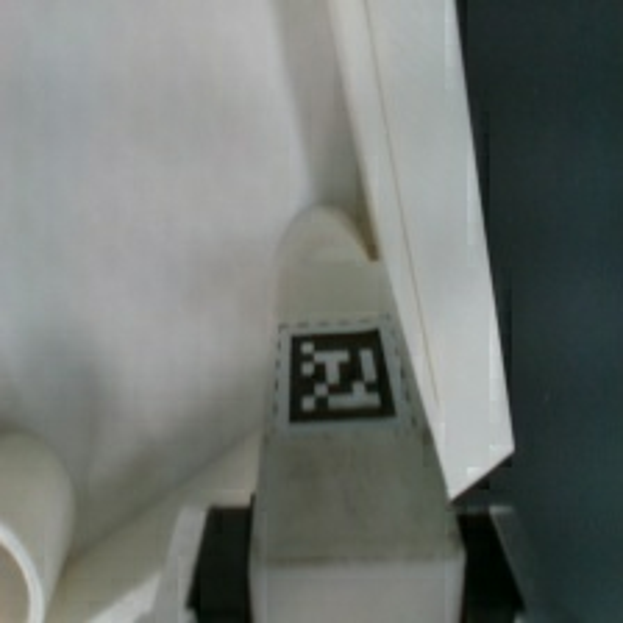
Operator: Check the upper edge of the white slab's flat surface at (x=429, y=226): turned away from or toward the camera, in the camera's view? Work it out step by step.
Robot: Normal (right, down, forward): (0.05, 0.41, -0.91)
Result: toward
